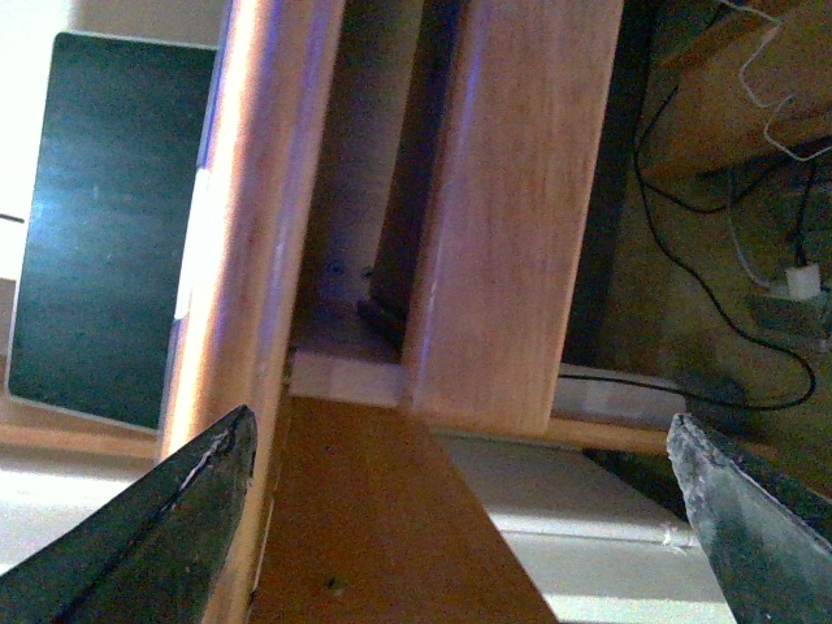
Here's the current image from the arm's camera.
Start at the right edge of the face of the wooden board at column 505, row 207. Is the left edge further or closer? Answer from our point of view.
closer
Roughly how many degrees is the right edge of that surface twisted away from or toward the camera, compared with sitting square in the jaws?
6° away
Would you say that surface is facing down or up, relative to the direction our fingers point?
up
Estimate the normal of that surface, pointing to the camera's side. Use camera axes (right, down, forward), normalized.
x=0.12, y=0.08, z=-0.99
